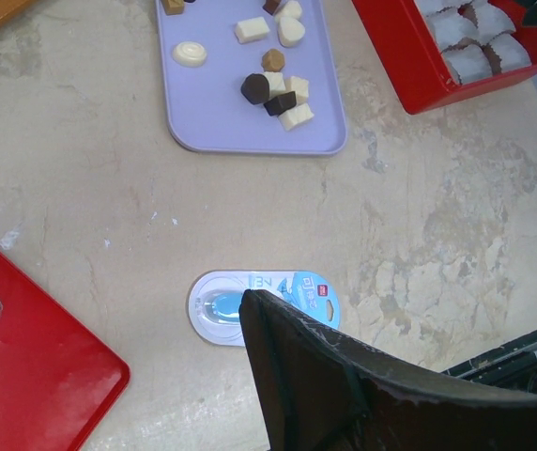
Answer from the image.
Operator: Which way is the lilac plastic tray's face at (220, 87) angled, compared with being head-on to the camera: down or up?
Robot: Up.
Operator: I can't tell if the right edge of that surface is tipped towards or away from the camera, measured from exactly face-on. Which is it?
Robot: Away.
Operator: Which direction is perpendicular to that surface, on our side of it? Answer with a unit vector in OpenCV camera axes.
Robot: (0.51, -0.23, -0.83)
